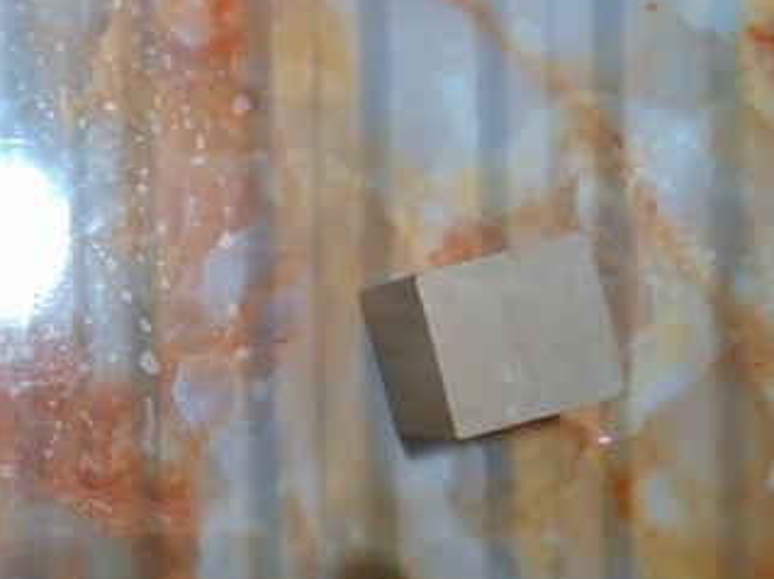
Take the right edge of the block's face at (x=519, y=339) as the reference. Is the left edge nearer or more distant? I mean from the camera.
Nearer
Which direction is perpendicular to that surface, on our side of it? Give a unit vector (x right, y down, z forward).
[0.31, -0.09, -0.94]
